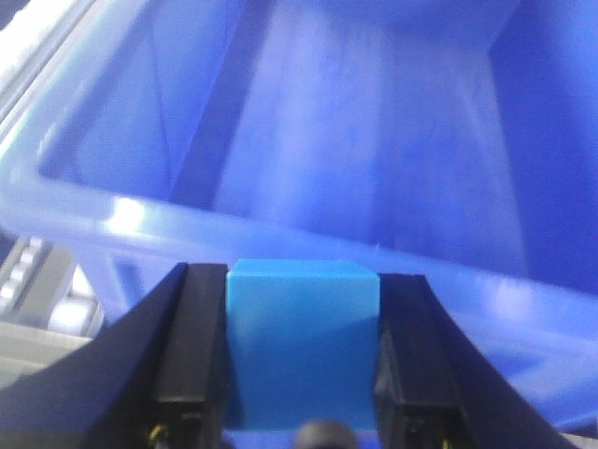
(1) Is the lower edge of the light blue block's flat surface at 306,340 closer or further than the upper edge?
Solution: Further.
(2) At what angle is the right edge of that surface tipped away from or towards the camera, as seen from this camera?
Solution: Away from the camera by 2°.
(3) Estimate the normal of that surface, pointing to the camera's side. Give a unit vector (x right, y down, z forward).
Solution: x=0.02, y=0.20, z=-0.98
